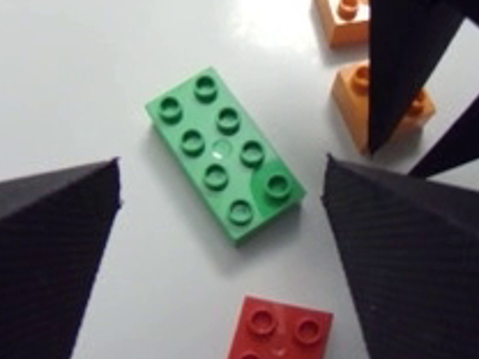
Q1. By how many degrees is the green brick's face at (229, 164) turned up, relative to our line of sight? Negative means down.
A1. 17

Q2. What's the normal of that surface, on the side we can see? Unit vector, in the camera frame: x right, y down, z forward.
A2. x=0.02, y=-0.27, z=-0.96

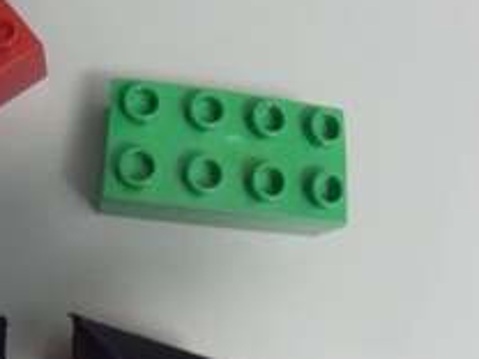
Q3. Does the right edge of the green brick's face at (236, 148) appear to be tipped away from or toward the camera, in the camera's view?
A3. away

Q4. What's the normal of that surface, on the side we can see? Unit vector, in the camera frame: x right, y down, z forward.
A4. x=0.29, y=-0.24, z=-0.93

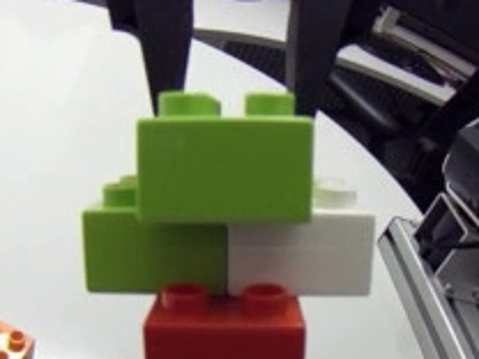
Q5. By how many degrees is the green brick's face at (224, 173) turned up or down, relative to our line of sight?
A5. 6° down

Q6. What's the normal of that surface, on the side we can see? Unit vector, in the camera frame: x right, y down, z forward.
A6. x=0.01, y=0.12, z=-0.99

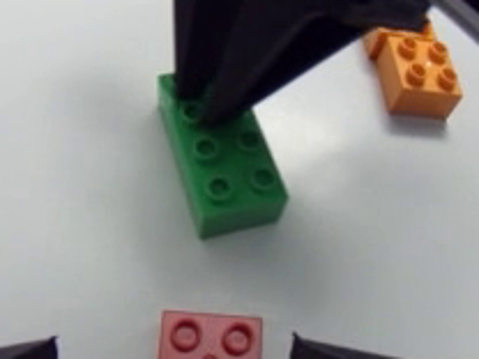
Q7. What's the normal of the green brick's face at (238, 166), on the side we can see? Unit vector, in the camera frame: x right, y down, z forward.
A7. x=0.12, y=-0.41, z=-0.90

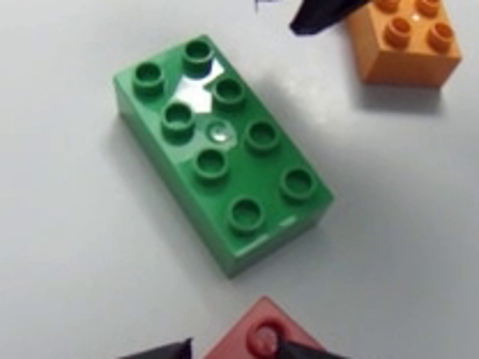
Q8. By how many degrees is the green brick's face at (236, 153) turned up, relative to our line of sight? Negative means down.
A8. 28

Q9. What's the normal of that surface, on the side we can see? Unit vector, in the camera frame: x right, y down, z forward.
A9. x=0.12, y=-0.43, z=-0.89

